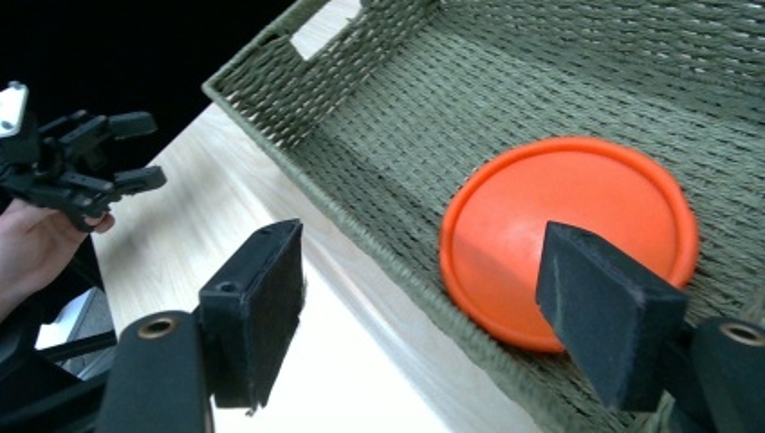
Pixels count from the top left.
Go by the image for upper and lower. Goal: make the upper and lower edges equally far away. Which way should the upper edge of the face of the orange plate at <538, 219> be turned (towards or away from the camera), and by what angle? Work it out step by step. Normal (right, down, forward): x=-0.41, y=-0.46, z=-0.79
Result: turn it 27° towards the camera
